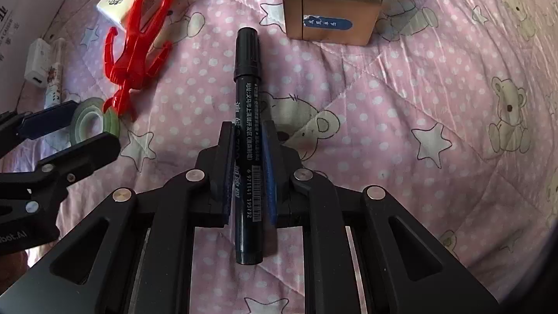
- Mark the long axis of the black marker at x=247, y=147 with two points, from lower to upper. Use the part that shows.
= x=248, y=264 and x=246, y=27
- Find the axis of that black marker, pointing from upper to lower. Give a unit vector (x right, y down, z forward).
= x=0.05, y=0.99, z=-0.13
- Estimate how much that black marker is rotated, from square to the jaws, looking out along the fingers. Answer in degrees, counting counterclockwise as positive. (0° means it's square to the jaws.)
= 0
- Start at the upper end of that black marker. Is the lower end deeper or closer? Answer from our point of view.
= closer
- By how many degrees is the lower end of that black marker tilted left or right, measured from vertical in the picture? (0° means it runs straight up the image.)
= 0°
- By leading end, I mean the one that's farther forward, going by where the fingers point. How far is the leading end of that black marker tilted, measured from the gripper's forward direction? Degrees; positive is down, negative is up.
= -46
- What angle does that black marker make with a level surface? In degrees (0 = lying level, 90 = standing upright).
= 3°
